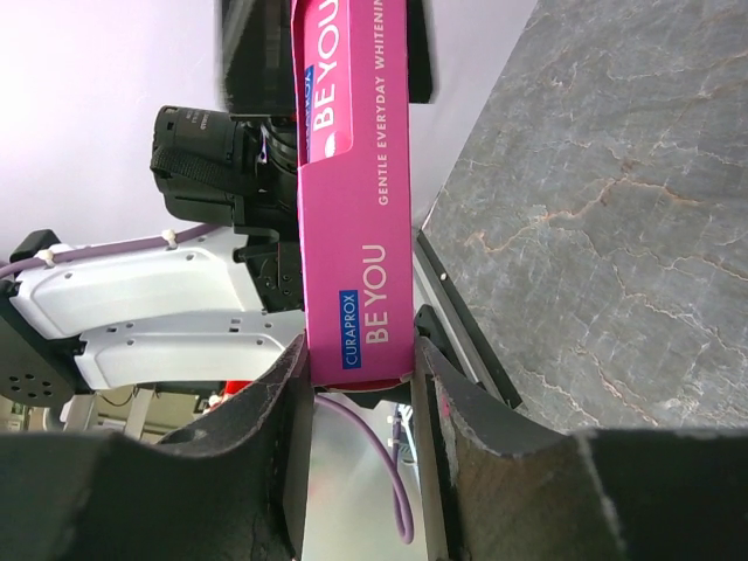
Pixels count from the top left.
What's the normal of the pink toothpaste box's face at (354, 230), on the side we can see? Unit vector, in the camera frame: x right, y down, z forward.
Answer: x=0.09, y=0.06, z=-0.99
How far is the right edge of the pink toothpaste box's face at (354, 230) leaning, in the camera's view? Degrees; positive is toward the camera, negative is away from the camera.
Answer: -3
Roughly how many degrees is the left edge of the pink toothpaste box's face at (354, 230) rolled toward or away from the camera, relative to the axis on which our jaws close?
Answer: 5° toward
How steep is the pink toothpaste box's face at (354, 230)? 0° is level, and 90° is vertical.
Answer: 77°
